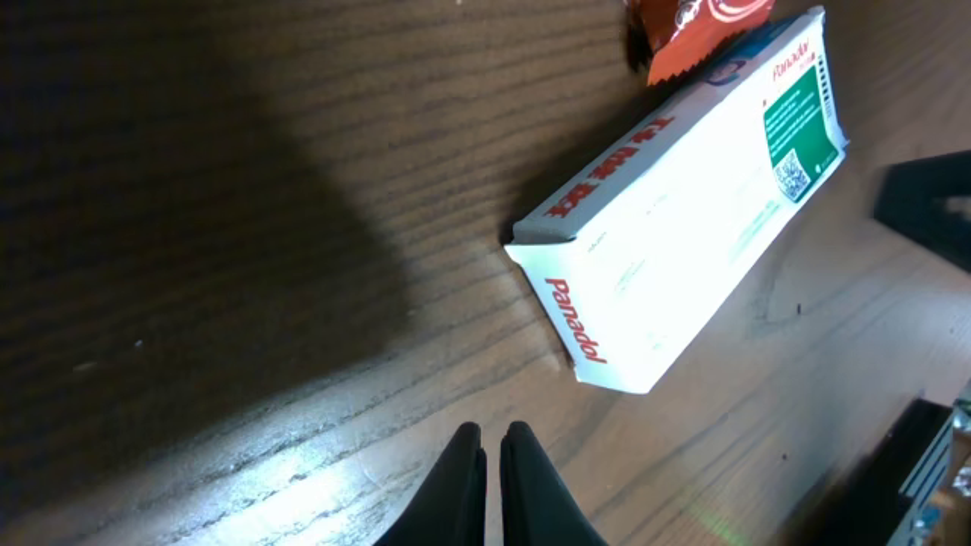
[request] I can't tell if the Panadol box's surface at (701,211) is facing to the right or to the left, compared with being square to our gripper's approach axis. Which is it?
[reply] To the right.
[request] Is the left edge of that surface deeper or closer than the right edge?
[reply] Closer.
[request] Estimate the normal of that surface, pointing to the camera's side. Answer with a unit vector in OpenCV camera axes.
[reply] x=0.54, y=0.14, z=-0.83
